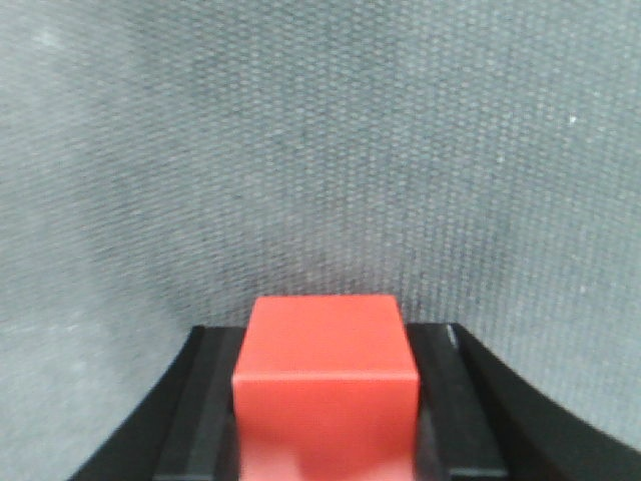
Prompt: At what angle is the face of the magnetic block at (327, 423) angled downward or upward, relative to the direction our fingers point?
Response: 0 deg

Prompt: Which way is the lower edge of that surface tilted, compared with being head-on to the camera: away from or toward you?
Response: away from me

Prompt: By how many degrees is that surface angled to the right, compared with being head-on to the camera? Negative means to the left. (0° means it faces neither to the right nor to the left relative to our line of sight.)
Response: 4

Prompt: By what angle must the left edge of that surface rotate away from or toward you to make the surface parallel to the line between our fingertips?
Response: turn it 2 deg away from me

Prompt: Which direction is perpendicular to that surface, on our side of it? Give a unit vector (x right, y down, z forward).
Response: [0.04, 0.39, -0.92]

